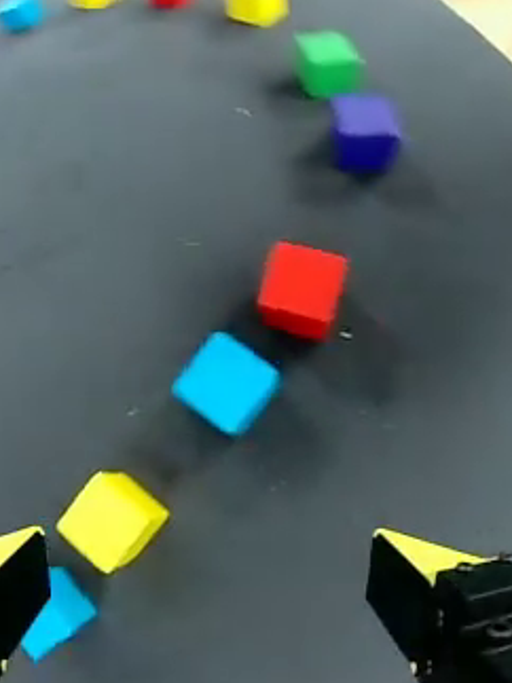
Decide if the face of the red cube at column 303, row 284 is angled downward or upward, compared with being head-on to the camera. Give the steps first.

Normal (right, down, forward): [-0.07, -0.27, -0.96]
Result: Upward

